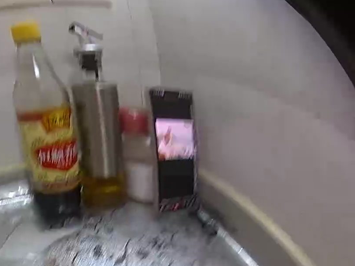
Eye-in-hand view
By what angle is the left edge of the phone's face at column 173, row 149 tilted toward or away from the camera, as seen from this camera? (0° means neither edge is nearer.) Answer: 39 degrees toward the camera.
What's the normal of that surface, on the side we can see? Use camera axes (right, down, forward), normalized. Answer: [0.65, 0.07, -0.76]
